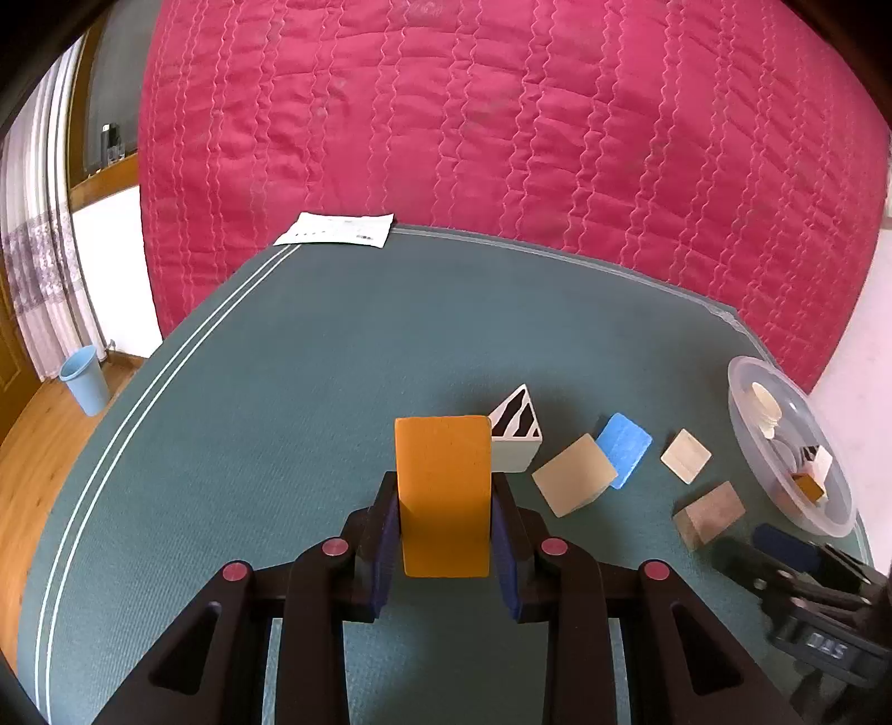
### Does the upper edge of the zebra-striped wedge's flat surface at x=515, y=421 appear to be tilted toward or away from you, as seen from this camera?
Away.

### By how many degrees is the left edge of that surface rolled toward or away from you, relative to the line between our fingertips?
Toward by 5°.

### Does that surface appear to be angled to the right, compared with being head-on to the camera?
Yes.

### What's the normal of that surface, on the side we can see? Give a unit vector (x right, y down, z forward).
[0.09, -0.77, -0.64]

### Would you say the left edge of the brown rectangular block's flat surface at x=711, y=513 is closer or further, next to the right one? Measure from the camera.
Closer.

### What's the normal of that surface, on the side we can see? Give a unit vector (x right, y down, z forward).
[0.12, -0.72, -0.69]

